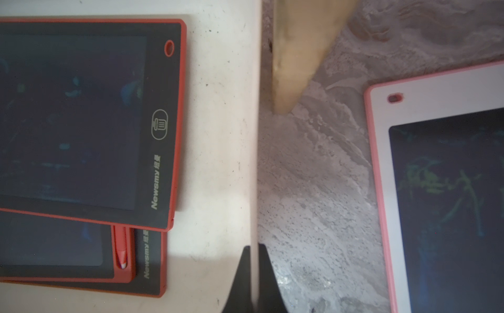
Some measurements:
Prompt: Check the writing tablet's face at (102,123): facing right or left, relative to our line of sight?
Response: Left

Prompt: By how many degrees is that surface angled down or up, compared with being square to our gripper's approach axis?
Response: 26° up

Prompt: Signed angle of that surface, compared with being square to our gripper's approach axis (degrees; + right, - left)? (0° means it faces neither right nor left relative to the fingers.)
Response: -6

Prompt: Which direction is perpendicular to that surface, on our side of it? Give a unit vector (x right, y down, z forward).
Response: [-0.09, 0.02, -1.00]

